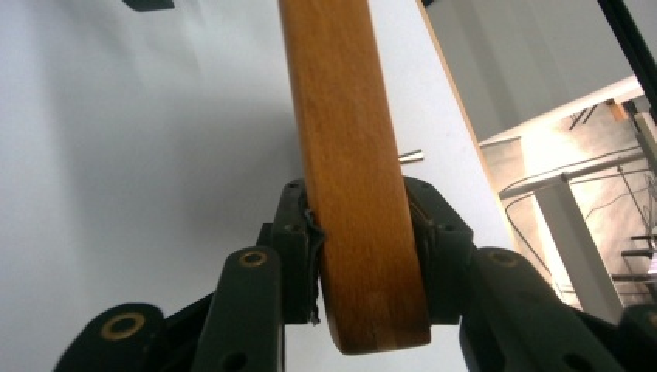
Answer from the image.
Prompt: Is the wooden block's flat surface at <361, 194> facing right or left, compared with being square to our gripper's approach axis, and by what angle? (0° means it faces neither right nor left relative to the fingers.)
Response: 2 degrees right

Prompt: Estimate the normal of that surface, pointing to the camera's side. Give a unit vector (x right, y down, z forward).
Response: [0.04, -0.14, -0.99]

